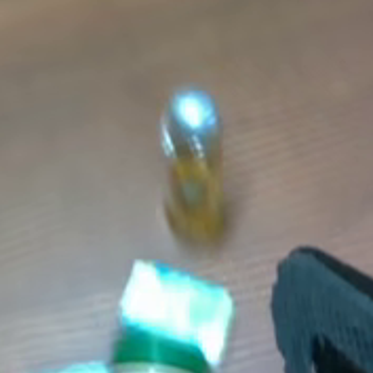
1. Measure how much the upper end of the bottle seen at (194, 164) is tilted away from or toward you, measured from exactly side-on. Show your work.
Ends: upper (191, 89); lower (197, 241)
Axis, lower to upper (right, down, forward): x=-0.01, y=-0.55, z=-0.84
Result: 56° toward me
